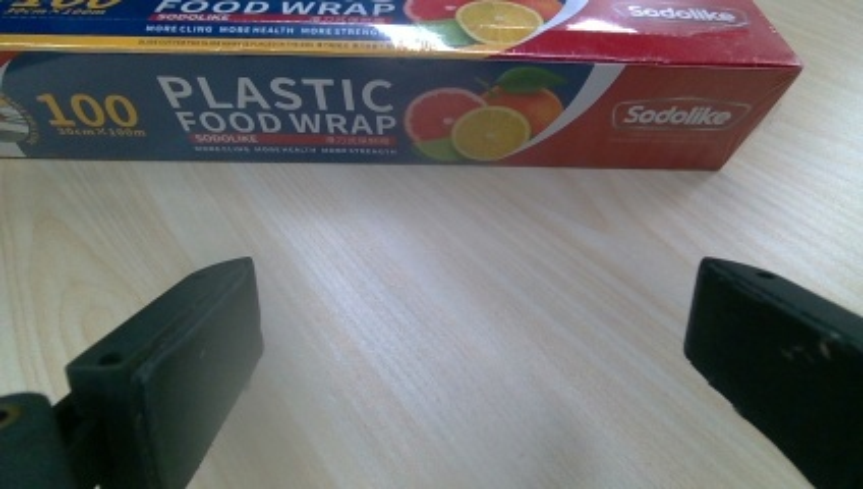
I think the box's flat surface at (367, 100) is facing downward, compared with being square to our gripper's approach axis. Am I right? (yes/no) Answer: Yes.
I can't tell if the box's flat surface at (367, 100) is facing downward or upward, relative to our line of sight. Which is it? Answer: Down.
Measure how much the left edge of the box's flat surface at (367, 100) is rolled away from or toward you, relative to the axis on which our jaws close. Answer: 0°.
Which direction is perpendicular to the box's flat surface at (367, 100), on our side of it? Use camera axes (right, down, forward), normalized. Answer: [0.00, 0.80, -0.60]
